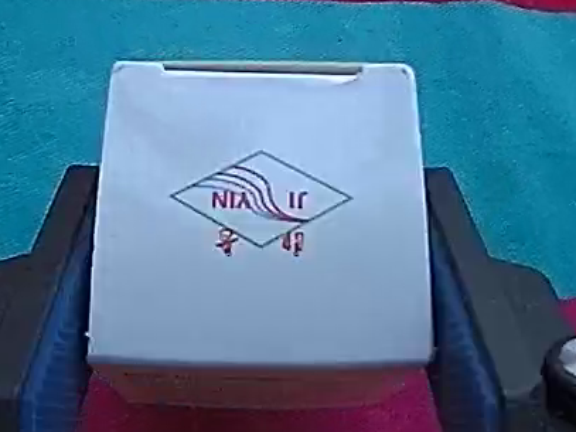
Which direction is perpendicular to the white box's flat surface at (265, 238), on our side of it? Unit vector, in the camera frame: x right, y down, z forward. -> x=0.07, y=-0.27, z=-0.96
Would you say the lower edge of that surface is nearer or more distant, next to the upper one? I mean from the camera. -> Nearer.
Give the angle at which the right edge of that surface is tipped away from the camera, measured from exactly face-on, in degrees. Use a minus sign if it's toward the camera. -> 3
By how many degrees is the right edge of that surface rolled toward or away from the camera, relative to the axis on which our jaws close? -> 1 deg away from the camera.
